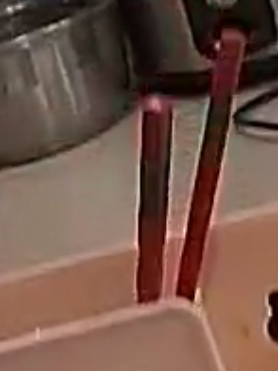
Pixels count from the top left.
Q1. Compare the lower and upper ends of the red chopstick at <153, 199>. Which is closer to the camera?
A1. Upper

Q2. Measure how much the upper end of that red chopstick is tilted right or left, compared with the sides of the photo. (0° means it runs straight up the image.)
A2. Right by 2 degrees

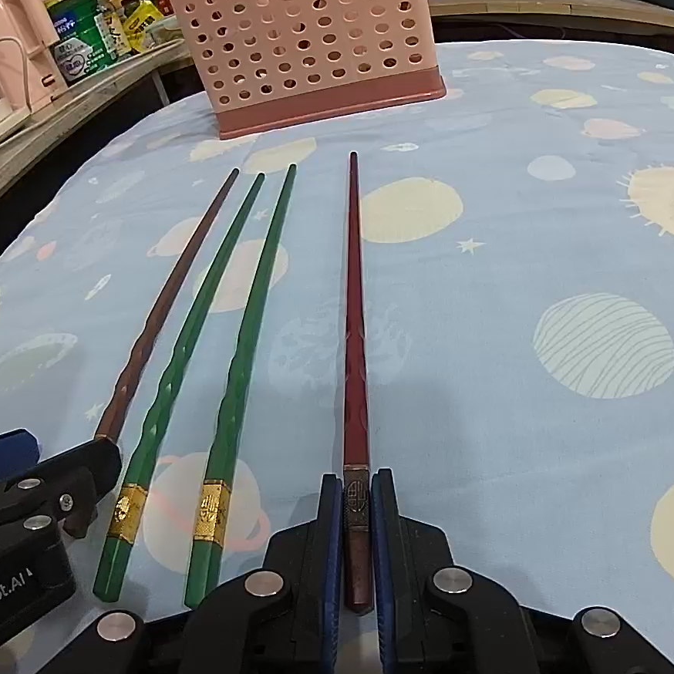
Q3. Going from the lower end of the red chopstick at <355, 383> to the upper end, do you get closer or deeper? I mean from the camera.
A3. Deeper

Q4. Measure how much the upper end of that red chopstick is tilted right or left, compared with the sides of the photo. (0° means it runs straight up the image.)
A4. Left by 1 degree

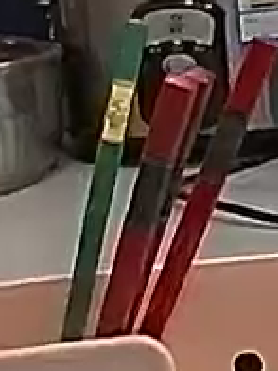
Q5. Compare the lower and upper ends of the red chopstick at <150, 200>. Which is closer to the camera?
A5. Upper

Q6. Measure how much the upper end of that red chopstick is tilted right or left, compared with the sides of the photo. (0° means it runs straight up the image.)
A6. Right by 17 degrees

